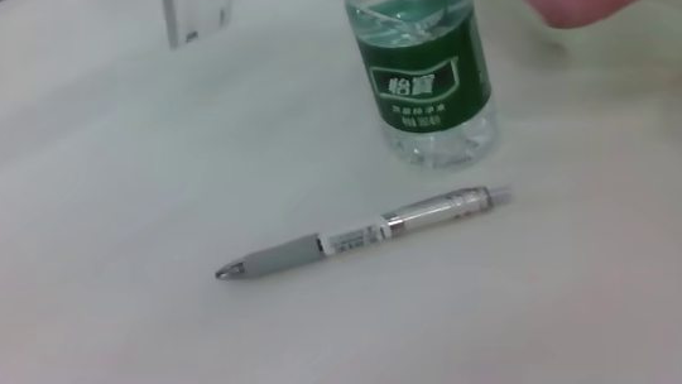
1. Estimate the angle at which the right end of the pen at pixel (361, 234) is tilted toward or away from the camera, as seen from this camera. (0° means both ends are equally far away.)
toward by 3°
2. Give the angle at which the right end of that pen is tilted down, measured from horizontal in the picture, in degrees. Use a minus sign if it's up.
-17
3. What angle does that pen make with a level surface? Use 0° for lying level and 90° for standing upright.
0°
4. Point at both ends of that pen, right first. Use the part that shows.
(508, 190) and (216, 278)
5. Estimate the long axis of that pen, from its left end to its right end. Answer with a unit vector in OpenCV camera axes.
[0.95, -0.30, -0.07]
